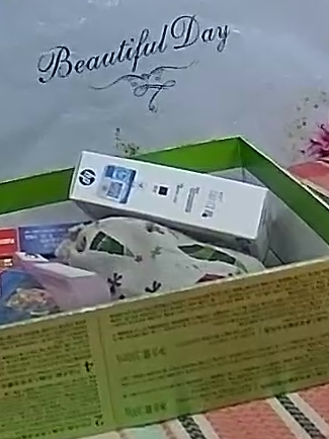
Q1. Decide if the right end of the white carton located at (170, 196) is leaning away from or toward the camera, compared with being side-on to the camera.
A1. toward the camera

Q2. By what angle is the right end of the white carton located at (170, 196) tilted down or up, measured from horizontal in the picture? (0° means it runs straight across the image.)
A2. down by 13°

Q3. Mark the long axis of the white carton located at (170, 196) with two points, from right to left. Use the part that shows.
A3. (268, 219) and (71, 174)

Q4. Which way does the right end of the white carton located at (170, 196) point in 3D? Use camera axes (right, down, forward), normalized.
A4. (0.95, 0.22, -0.22)

